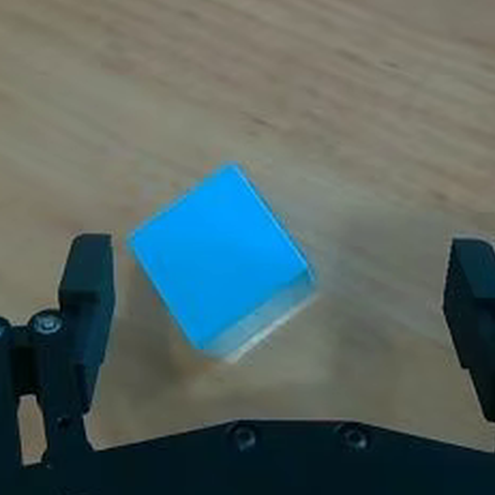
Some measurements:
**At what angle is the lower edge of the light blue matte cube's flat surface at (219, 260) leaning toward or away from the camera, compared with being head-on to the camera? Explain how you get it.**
Normal (right, down, forward): x=-0.14, y=-0.17, z=-0.98
Result: 9° toward

